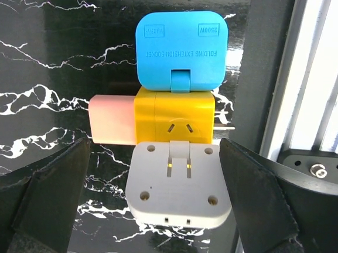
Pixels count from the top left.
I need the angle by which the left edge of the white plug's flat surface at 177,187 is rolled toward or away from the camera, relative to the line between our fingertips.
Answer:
1° away from the camera
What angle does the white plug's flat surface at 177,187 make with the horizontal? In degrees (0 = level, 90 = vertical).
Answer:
69°
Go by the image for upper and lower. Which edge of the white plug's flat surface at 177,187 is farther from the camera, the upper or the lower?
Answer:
The upper edge
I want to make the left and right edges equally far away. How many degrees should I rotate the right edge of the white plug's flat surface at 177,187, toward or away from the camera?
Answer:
Turn it 2° toward the camera
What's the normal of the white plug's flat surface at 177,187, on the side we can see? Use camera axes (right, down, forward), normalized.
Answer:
[0.00, -0.71, -0.70]
